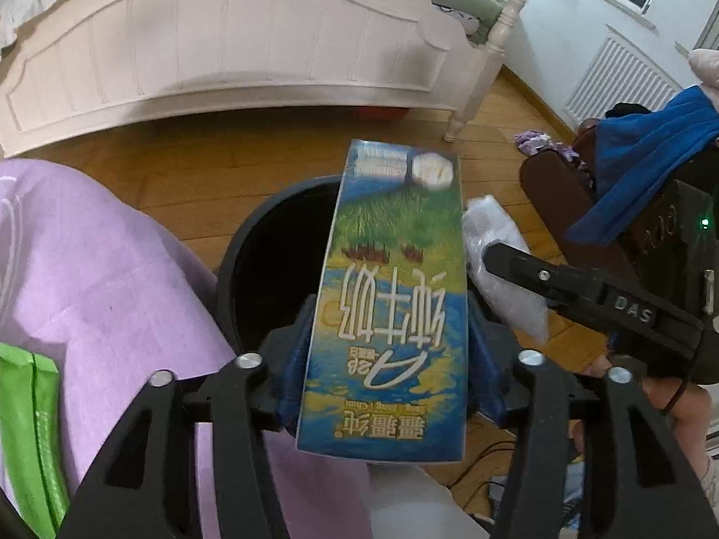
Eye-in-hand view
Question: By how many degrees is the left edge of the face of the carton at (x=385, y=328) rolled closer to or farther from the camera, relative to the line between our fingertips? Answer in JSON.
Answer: {"direction": "closer", "degrees": 5}

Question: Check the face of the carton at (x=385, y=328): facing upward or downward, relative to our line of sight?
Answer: Up.

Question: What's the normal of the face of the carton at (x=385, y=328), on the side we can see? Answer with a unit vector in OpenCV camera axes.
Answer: (0.01, -0.38, -0.92)

